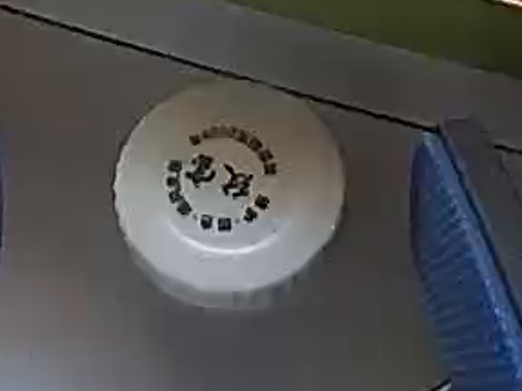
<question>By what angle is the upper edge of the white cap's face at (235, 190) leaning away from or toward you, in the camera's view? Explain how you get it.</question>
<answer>Normal (right, down, forward): [-0.02, -0.30, -0.95]
Result: away by 18 degrees</answer>
